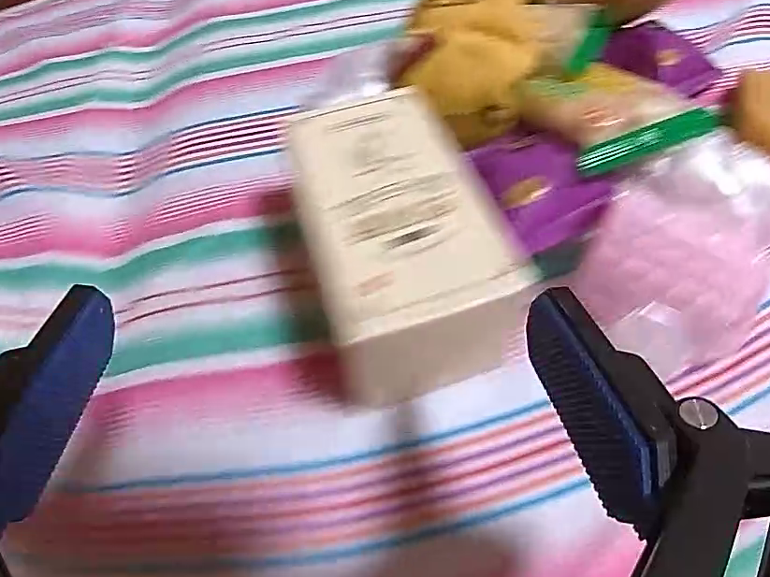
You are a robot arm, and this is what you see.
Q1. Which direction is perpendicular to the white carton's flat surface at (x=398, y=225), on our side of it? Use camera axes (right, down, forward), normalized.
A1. (-0.06, -0.56, -0.83)

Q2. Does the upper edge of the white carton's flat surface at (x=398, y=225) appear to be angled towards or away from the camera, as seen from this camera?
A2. Away.

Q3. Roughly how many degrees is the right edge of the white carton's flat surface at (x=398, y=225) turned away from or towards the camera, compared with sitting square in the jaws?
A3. 8° towards.

